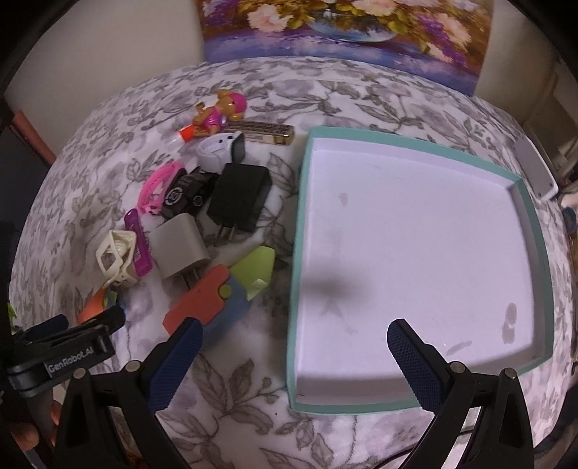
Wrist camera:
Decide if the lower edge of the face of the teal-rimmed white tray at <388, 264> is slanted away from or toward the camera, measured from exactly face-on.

toward the camera

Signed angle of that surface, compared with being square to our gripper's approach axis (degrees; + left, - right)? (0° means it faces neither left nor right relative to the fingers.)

5

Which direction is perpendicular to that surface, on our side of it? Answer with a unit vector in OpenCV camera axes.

x=-0.08, y=-0.40, z=-0.91

